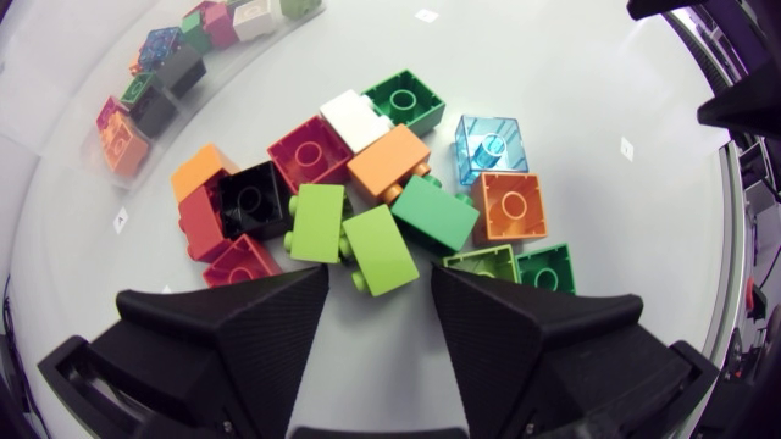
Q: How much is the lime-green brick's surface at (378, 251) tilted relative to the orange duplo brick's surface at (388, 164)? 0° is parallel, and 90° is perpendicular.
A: 1°
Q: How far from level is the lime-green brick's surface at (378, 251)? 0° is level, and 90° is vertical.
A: 1°
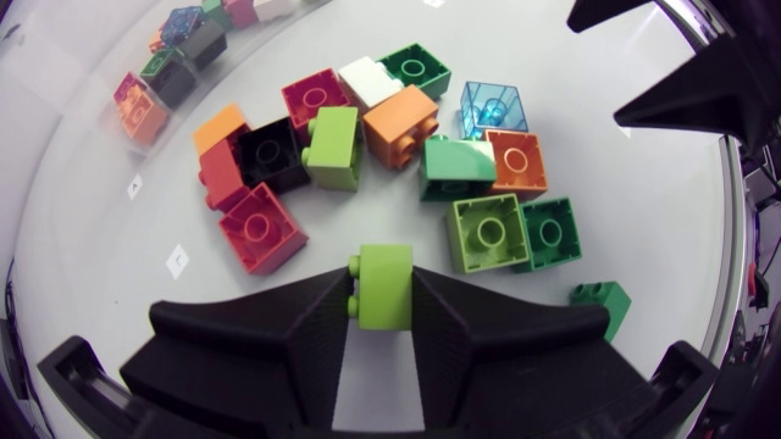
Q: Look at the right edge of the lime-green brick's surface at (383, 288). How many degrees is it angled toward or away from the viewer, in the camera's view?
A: away by 3°
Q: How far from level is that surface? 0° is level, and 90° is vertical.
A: 8°
